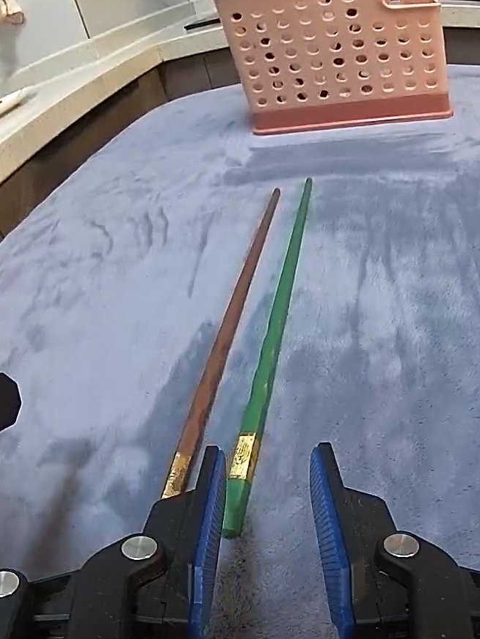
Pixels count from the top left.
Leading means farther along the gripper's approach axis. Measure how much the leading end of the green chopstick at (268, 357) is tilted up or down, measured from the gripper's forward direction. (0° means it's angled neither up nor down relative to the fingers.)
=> Up by 33 degrees
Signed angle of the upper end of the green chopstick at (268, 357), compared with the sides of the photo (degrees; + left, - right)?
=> -13
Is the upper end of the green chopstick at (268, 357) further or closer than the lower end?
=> Further
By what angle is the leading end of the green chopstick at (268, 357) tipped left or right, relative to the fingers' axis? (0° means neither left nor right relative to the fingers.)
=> Right by 12 degrees
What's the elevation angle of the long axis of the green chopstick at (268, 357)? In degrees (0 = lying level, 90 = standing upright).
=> 2 degrees
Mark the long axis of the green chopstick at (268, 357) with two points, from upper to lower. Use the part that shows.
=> (309, 178) and (226, 537)
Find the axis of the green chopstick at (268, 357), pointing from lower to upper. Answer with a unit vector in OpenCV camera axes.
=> x=0.21, y=-0.69, z=0.69
